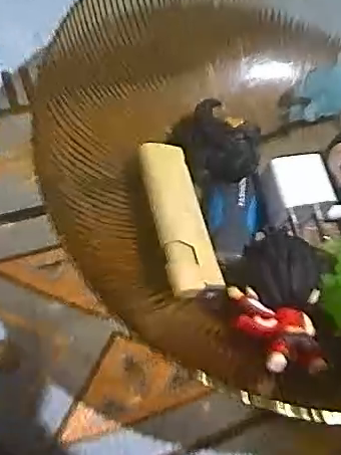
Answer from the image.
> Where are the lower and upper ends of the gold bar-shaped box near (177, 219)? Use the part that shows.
(201, 296) and (155, 140)
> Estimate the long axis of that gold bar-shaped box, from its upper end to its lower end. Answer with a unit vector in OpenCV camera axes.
(0.23, 0.86, -0.45)
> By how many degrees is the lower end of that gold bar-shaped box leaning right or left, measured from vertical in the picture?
Right by 17°
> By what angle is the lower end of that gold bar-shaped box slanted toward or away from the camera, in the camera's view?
Toward by 28°
